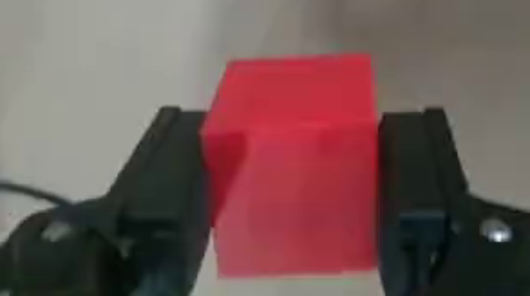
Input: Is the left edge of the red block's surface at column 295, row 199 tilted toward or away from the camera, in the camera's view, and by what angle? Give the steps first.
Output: Normal (right, down, forward): (-0.08, 0.50, -0.86)
Result: 3° away.
